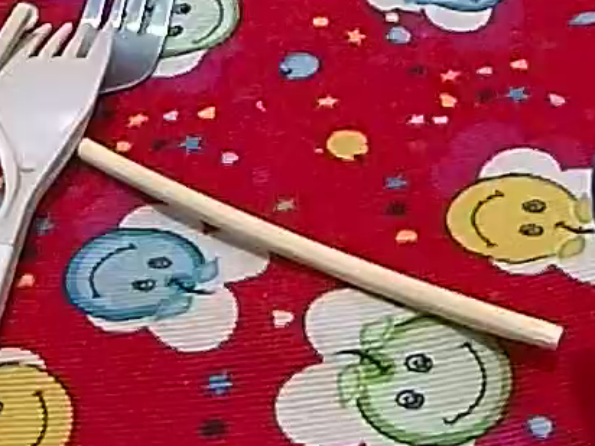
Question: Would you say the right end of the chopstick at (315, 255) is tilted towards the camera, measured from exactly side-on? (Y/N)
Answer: Y

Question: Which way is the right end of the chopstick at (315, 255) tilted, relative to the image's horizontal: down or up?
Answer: down

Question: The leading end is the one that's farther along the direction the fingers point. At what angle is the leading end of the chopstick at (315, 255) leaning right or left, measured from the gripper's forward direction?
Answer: 53° left

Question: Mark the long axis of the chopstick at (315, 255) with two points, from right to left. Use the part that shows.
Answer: (559, 344) and (77, 149)

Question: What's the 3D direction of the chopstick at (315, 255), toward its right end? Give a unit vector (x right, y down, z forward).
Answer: (0.85, 0.35, -0.40)

